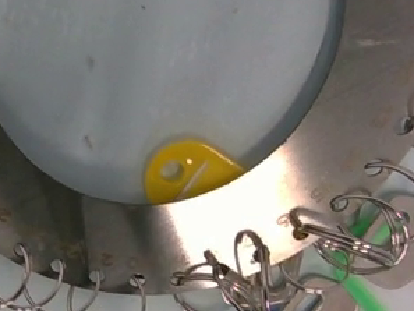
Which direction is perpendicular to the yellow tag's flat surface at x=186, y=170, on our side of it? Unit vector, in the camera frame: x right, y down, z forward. (0.17, 0.22, -0.96)
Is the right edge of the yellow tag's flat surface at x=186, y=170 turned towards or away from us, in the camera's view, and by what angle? 8° away
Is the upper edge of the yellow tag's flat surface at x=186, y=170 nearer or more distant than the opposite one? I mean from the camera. nearer
